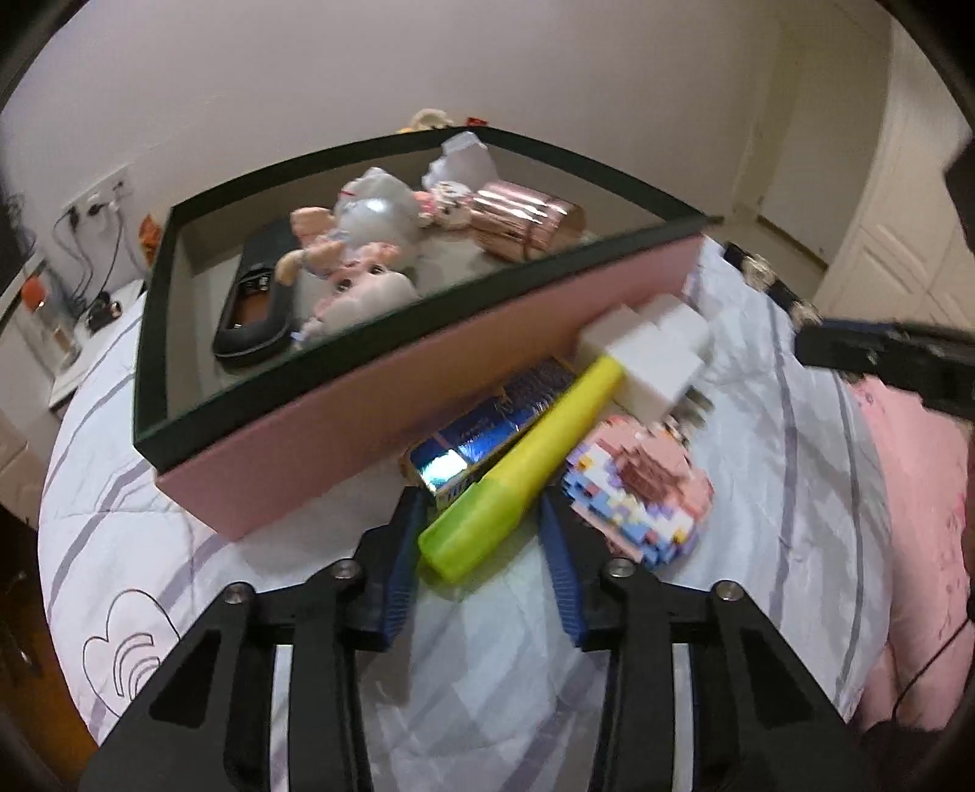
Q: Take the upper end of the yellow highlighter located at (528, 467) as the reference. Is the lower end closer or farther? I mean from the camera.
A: closer
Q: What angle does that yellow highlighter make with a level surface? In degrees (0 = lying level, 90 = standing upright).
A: 1°
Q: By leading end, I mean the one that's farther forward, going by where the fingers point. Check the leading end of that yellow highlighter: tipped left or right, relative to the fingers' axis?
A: right
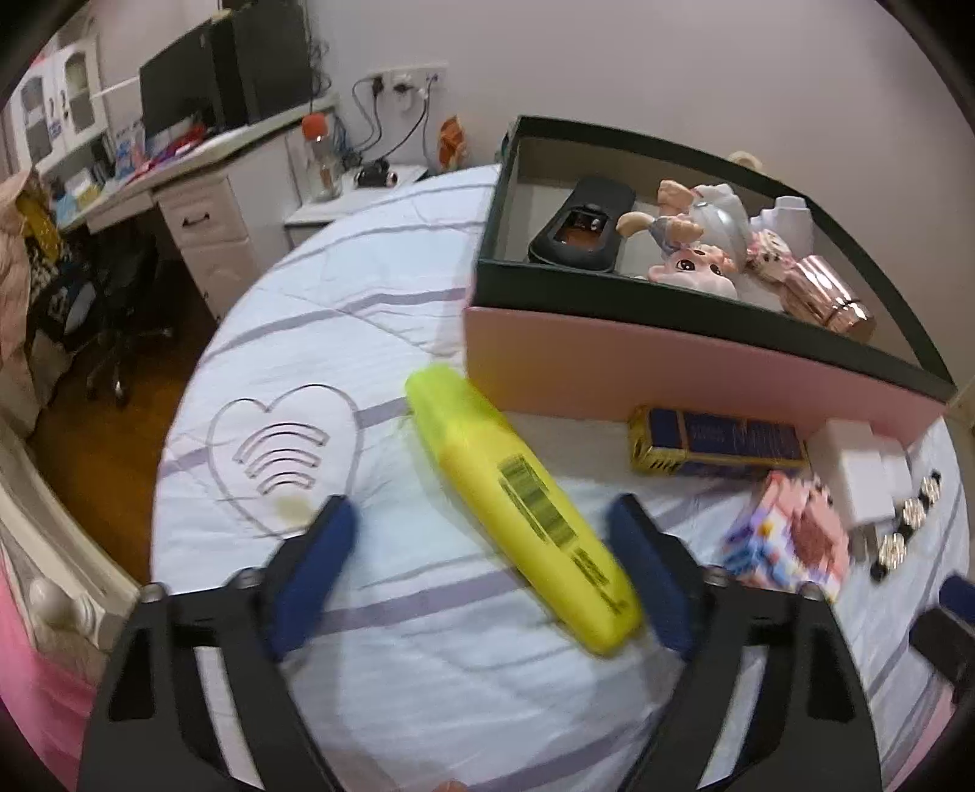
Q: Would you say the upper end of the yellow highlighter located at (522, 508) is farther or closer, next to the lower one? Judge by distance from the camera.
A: farther
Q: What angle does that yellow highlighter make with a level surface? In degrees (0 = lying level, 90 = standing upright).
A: 3°
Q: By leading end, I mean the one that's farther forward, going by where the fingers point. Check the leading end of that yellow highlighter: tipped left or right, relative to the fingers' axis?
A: left
